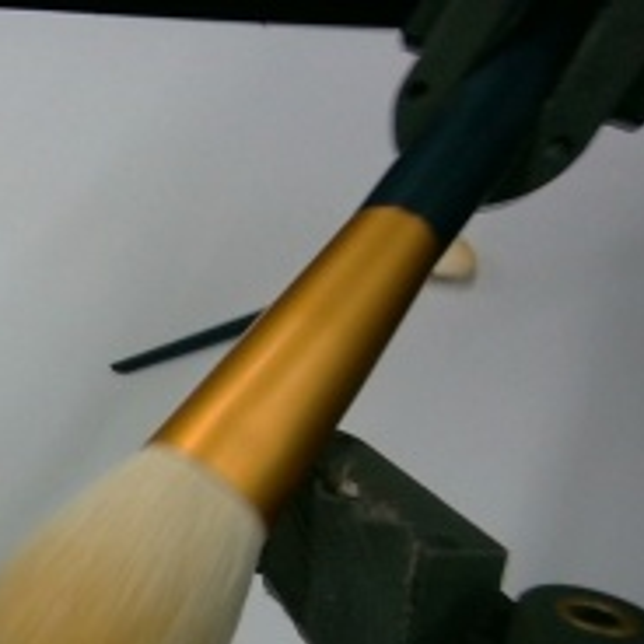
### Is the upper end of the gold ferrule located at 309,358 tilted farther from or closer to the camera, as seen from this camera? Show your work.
Ends: upper 413,214; lower 216,487
Axis, lower to upper (right, down, forward): [0.48, -0.71, 0.51]
Result: Farther from the camera.

